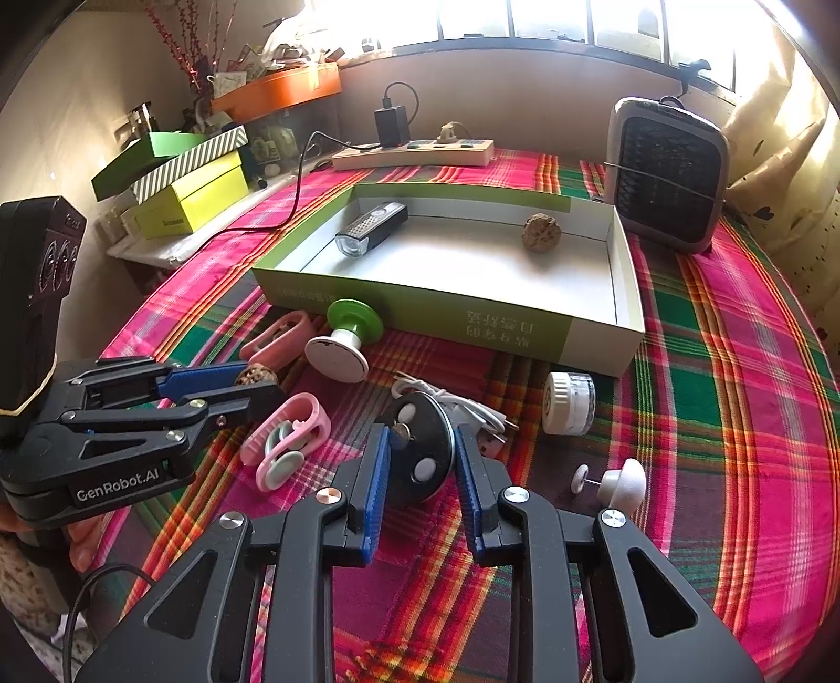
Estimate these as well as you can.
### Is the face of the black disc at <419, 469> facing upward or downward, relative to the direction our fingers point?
Up.

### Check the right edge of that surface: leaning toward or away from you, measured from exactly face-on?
Toward.

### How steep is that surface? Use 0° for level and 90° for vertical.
34°.

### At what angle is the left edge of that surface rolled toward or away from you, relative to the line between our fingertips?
Away by 28°.

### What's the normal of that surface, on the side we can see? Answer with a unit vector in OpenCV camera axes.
(-0.46, -0.23, -0.86)

